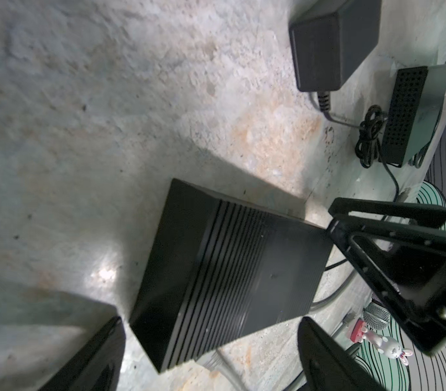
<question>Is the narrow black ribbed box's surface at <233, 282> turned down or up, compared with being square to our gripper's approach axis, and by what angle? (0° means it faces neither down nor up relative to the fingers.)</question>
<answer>7° up</answer>
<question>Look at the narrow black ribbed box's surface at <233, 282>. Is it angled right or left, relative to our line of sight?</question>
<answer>right</answer>
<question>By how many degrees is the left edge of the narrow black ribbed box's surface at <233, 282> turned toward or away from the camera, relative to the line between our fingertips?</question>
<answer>38° toward the camera</answer>
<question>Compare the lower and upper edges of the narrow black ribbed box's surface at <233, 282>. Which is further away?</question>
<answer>the lower edge</answer>
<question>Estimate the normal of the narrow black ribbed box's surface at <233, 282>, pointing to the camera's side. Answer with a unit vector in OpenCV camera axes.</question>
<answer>x=0.67, y=0.25, z=-0.70</answer>
